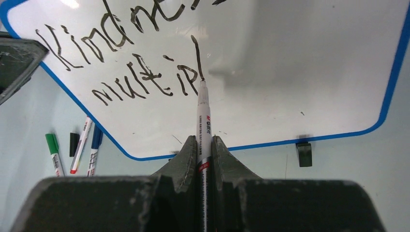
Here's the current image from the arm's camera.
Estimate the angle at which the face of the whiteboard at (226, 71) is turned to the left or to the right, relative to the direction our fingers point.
to the left by 7 degrees
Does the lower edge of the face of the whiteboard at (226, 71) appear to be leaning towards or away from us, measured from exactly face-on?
away from us
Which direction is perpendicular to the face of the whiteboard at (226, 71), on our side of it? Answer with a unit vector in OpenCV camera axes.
[-0.13, 0.67, -0.73]
